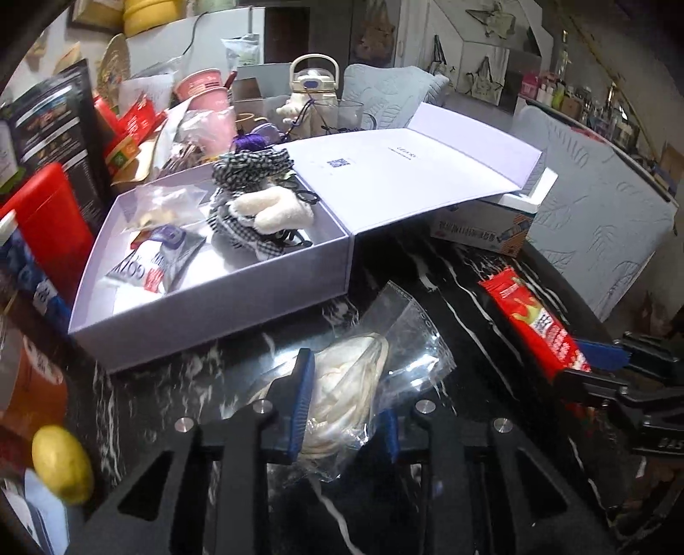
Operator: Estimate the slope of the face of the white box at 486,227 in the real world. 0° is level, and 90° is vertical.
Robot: 89°
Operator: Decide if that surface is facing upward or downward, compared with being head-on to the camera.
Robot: down
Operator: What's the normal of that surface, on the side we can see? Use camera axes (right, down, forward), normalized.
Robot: (-0.19, 0.68, -0.71)
